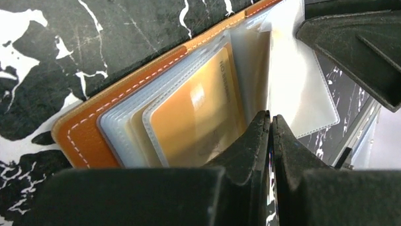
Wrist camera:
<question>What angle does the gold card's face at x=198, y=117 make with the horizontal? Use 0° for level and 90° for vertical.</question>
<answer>8°.</answer>
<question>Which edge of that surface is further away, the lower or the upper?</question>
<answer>The lower edge.</answer>
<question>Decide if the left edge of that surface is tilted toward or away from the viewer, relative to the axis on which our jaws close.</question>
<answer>Toward.</answer>
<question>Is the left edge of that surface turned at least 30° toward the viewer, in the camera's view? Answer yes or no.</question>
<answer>Yes.</answer>
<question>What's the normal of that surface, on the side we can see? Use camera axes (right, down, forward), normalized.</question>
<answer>[0.76, 0.19, -0.62]</answer>
